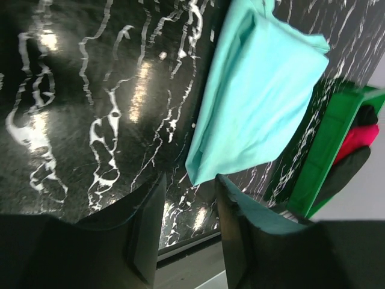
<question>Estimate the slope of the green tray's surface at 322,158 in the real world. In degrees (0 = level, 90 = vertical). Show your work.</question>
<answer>Normal (right, down, forward): [-0.88, 0.12, -0.45]
Up: [0.64, 0.43, -0.64]
Result: 77 degrees</answer>
